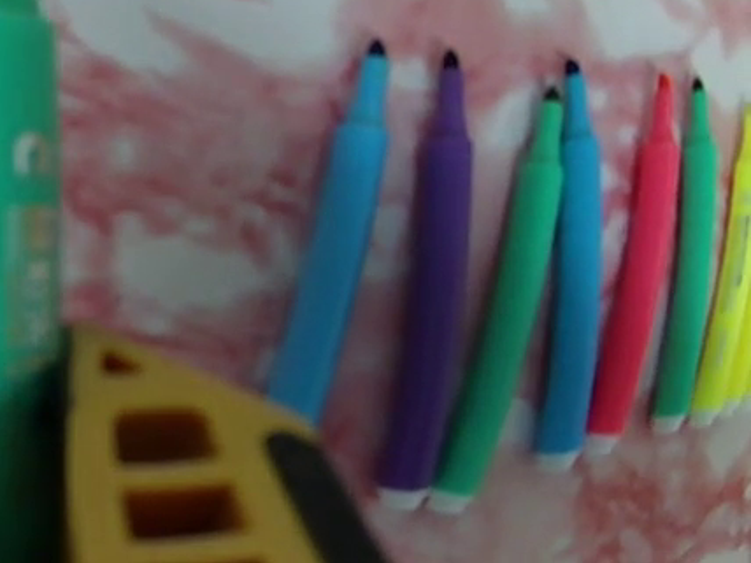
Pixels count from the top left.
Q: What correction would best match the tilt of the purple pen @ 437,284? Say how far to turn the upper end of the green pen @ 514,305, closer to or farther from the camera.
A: turn it 7 degrees closer to the camera
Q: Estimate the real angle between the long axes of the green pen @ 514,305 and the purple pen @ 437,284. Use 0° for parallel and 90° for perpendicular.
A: 12 degrees
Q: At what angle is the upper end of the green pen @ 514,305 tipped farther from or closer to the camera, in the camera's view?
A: 8 degrees farther from the camera
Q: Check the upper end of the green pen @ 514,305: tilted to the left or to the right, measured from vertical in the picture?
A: to the right
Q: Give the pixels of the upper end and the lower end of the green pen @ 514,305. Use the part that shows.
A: 551,88 and 443,512
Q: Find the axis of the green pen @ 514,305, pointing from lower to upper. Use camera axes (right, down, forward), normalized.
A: x=0.25, y=-0.96, z=0.13
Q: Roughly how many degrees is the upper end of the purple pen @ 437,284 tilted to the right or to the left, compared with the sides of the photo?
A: 6 degrees to the right
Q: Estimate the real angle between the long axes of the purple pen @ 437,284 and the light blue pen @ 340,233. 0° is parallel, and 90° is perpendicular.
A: 9 degrees
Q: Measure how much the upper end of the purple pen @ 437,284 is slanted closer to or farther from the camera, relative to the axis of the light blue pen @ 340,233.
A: 5 degrees closer to the camera
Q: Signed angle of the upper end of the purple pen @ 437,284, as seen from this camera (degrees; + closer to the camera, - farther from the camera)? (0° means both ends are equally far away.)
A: -2
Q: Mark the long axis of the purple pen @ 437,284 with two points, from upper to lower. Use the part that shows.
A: 445,52 and 396,509
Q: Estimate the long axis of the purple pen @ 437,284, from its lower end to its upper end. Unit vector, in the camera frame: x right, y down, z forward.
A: x=0.06, y=-1.00, z=0.04
